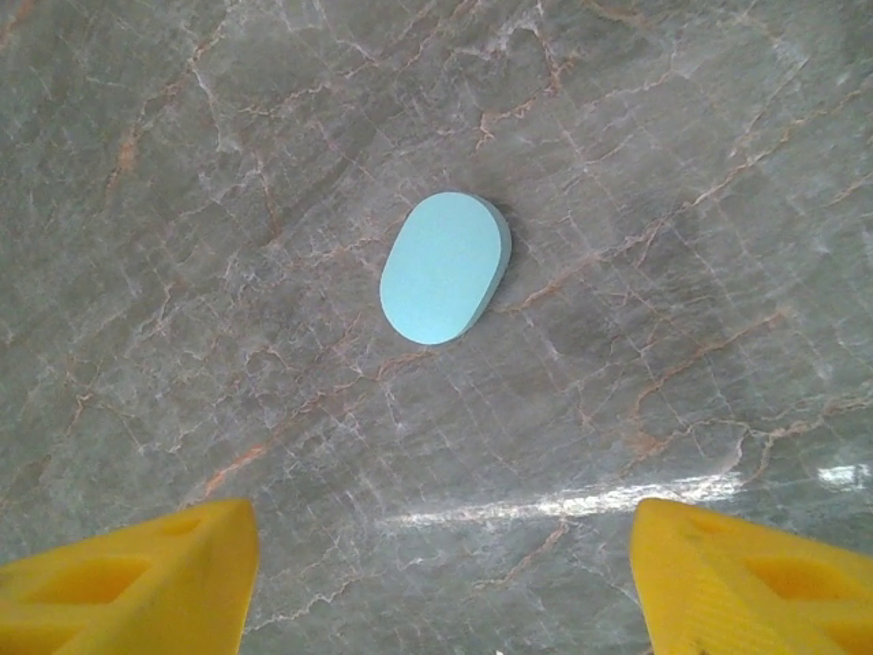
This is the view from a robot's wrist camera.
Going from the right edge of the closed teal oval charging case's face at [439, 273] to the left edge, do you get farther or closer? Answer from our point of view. farther
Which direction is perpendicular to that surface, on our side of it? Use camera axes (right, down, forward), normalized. [-0.37, 0.18, -0.91]
